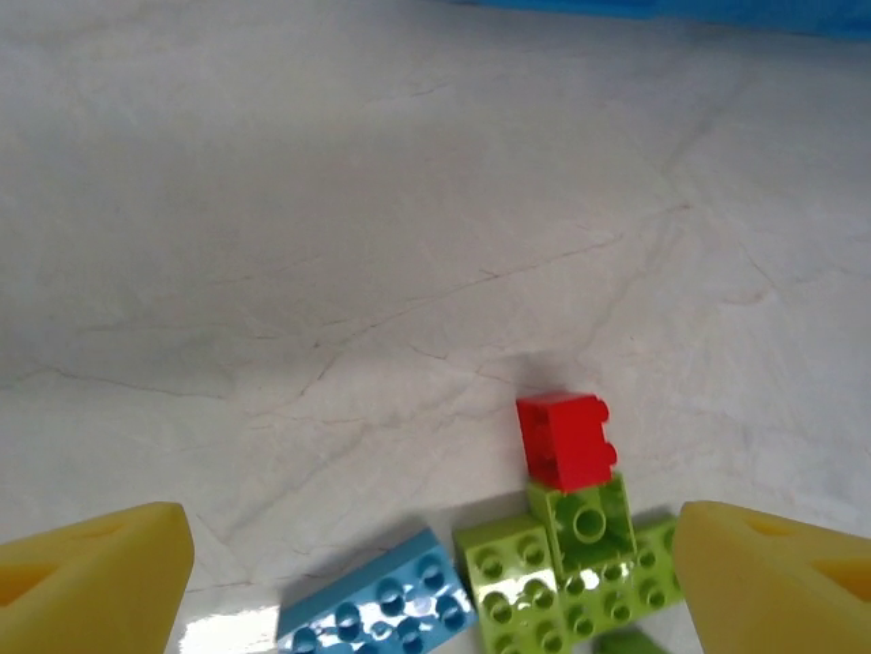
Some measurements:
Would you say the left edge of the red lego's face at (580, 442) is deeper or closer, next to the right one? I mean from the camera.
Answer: closer
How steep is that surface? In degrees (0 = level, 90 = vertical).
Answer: 2 deg
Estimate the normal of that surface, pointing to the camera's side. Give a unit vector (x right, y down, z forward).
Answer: x=0.18, y=-0.07, z=-0.98
